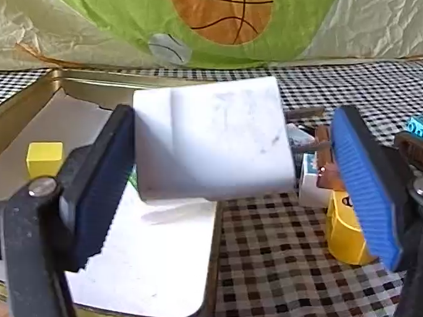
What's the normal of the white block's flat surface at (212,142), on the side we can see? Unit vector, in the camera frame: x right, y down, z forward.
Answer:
[-0.06, -0.16, -0.99]
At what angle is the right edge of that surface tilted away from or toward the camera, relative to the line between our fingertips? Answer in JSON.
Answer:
{"direction": "toward", "degrees": 1}
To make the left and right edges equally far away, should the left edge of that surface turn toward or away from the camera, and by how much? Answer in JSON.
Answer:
{"turn": "toward", "degrees": 3}
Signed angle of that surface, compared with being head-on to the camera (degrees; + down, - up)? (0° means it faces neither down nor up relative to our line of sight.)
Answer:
-12
